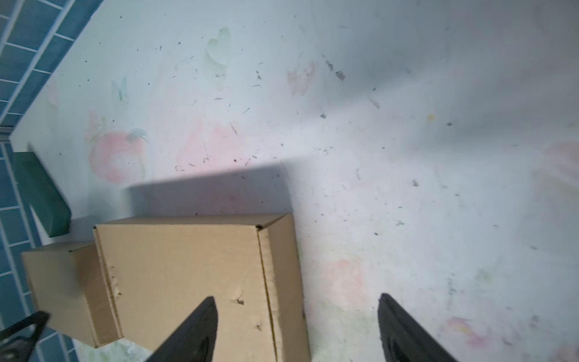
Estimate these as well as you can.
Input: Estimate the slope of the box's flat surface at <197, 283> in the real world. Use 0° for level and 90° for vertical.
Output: 1°
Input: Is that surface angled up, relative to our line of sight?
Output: no
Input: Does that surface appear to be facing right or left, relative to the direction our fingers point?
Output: left
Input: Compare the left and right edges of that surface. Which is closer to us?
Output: right
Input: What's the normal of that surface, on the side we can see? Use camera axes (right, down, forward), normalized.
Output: x=-0.44, y=0.12, z=-0.89
